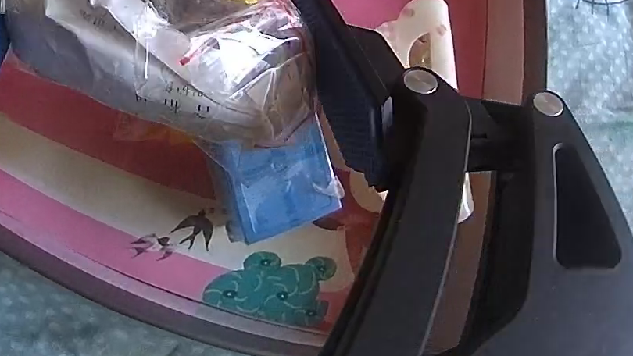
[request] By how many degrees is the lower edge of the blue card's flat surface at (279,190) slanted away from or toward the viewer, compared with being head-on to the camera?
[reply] away from the viewer by 9°
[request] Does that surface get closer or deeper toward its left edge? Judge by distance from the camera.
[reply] closer
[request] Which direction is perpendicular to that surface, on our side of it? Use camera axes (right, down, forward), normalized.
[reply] (0.35, 0.11, -0.93)
